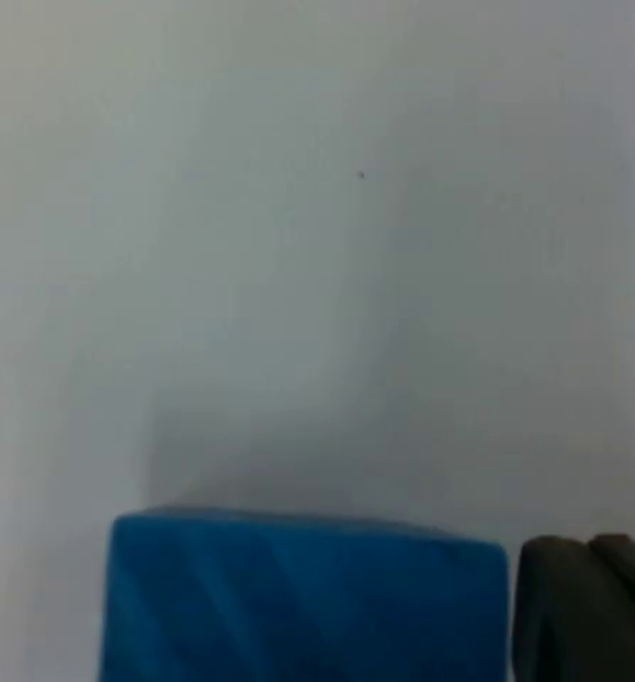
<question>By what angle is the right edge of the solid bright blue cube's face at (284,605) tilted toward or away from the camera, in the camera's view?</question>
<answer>away by 2 deg</answer>
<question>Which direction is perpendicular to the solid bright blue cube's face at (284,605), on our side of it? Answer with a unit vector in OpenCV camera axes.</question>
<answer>x=0.06, y=-0.21, z=-0.97</answer>
